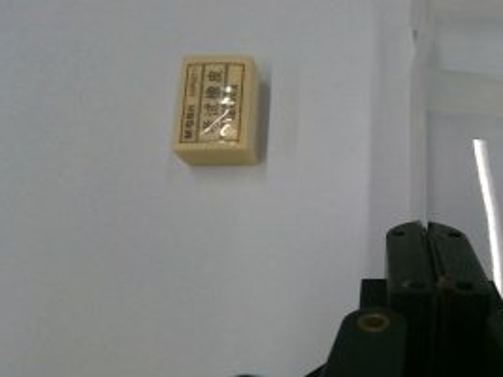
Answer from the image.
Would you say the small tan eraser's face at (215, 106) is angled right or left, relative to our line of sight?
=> Left.
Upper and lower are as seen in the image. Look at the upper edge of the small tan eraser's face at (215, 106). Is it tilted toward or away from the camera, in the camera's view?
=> Away.
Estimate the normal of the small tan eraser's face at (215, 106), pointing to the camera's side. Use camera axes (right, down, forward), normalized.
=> [-0.24, -0.32, -0.92]
